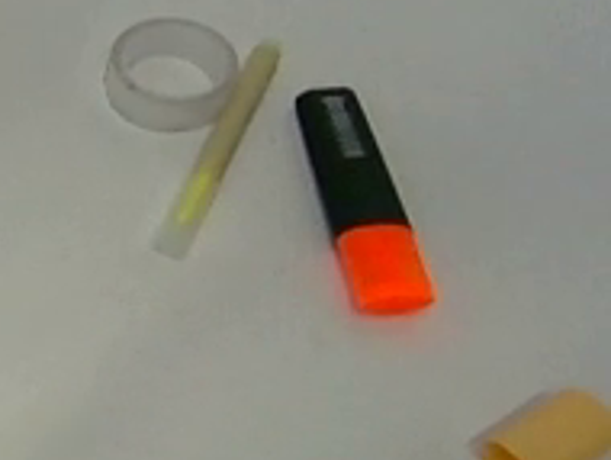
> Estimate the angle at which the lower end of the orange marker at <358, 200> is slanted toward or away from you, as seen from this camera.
toward me by 31°
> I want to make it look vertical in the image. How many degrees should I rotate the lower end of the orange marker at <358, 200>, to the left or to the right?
turn it to the left by 19°
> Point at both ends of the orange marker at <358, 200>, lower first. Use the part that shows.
<397, 314> and <320, 88>
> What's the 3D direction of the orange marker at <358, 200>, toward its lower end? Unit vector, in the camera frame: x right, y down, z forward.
(0.23, 0.84, -0.50)
